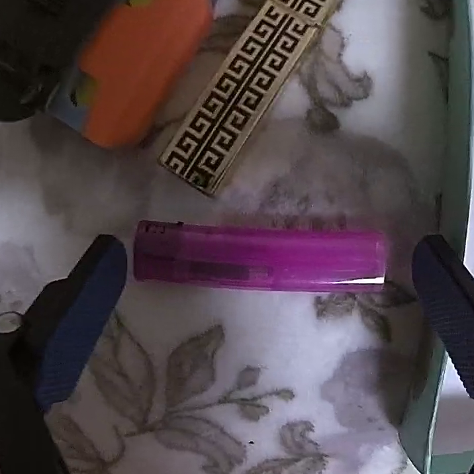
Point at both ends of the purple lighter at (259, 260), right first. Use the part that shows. (385, 262) and (133, 250)
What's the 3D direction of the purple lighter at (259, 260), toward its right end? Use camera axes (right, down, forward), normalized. (1.00, 0.06, -0.06)
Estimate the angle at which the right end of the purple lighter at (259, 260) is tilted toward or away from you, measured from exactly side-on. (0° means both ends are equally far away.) 0 deg
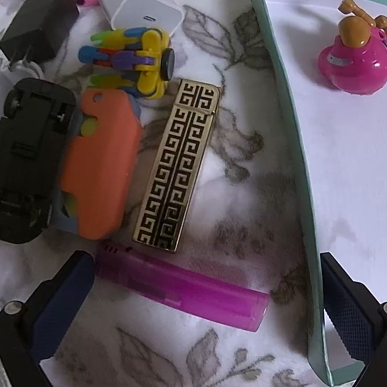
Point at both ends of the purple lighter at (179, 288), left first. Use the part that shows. (96, 252) and (265, 315)
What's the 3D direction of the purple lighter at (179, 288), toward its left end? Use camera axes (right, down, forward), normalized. (-0.94, -0.32, 0.15)
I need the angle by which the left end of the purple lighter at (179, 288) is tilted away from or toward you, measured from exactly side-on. away from me by 5 deg
